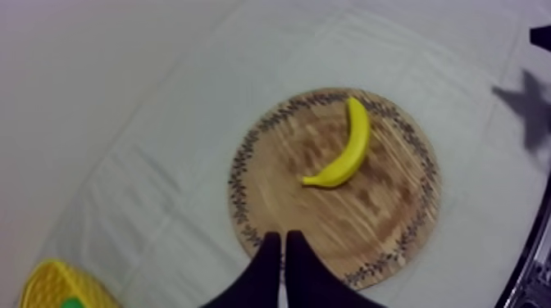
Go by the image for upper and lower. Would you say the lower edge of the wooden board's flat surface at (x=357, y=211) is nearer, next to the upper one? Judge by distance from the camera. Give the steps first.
Normal (right, down, forward): (-0.23, -0.35, -0.91)
Result: yes
